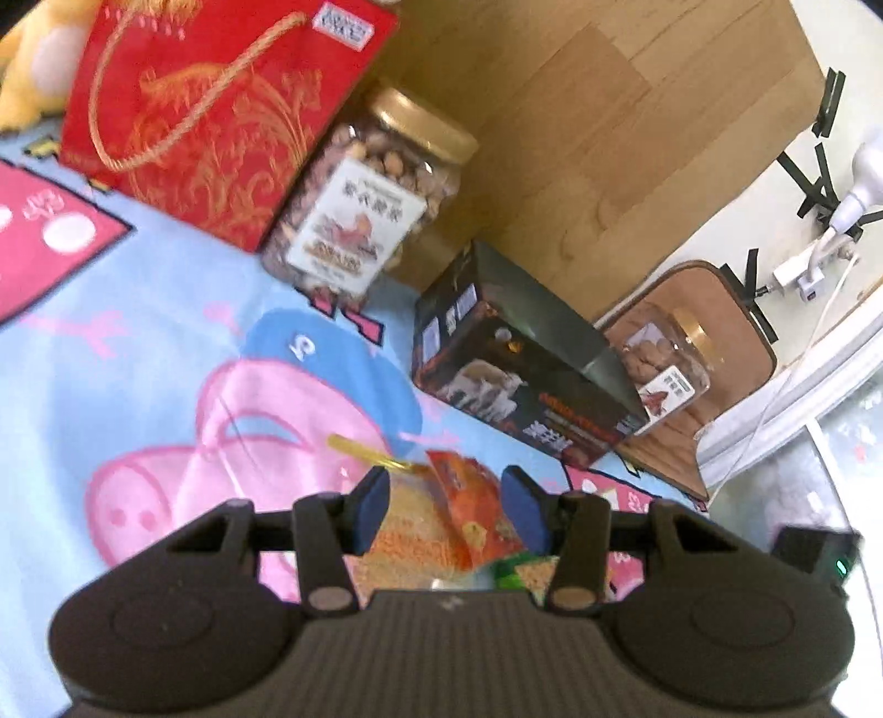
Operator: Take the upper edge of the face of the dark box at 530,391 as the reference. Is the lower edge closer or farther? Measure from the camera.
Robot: farther
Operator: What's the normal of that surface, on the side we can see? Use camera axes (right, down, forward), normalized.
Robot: [0.02, 0.62, -0.78]
